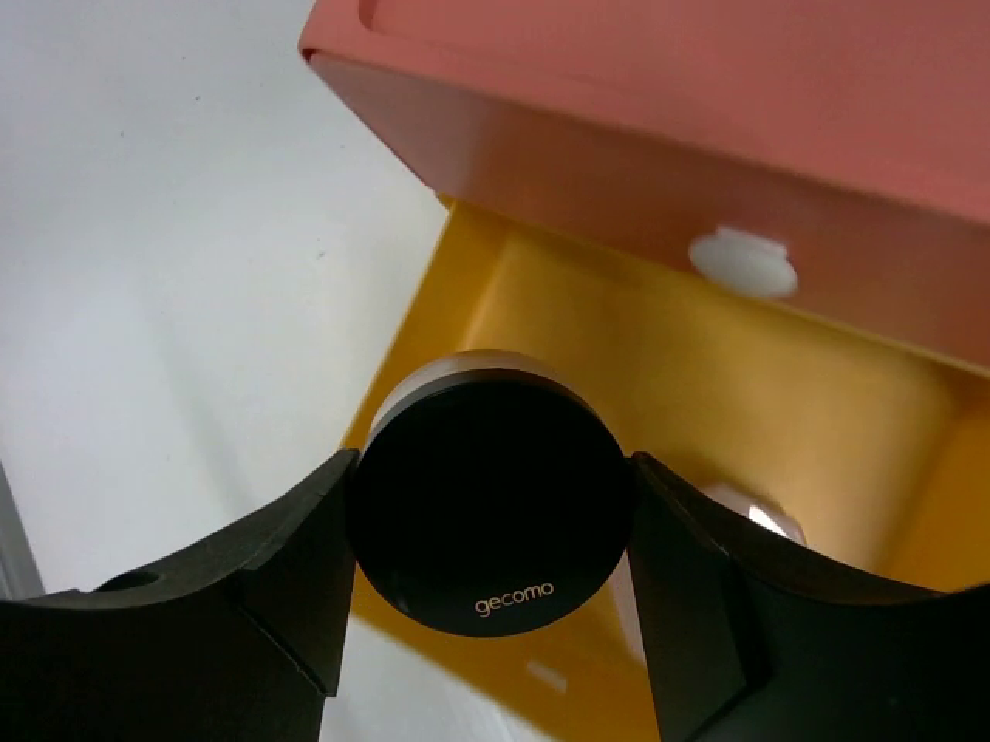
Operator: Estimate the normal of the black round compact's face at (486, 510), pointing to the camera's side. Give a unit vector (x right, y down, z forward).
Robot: (0.08, 0.16, -0.98)
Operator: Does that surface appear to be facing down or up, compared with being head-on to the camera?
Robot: Down.
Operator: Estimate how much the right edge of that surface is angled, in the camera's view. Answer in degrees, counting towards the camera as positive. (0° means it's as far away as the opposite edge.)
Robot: -4
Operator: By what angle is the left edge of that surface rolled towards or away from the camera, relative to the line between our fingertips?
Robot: Towards the camera by 5°.
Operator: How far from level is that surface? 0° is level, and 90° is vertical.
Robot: 27°.
